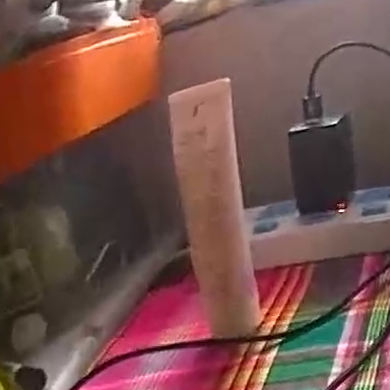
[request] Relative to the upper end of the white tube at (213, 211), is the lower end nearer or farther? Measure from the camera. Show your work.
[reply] Ends: lower (238, 338); upper (199, 83)
Axis, upper to lower (right, down, forward): (0.23, 0.96, 0.14)
Result: Farther.
